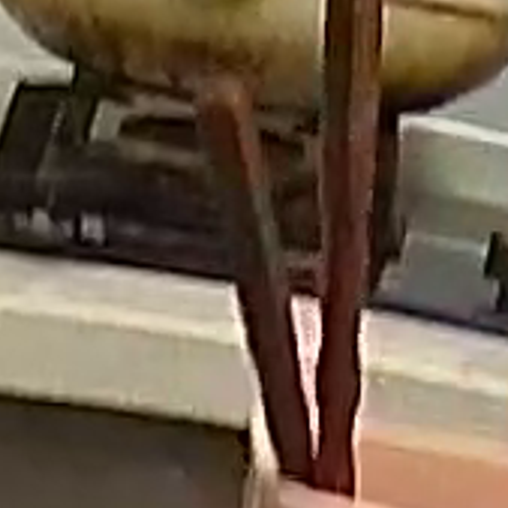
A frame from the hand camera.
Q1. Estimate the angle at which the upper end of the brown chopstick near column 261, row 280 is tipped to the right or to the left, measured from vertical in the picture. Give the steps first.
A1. Ends: upper column 219, row 76; lower column 301, row 487
Result: Left by 11 degrees

